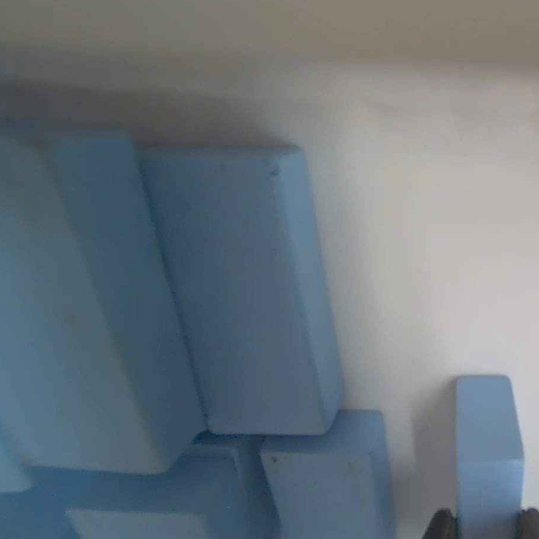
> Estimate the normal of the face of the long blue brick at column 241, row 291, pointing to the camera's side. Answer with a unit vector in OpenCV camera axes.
x=-0.44, y=0.35, z=-0.83
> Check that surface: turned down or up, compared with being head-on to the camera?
down
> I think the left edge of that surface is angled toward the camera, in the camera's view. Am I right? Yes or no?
no
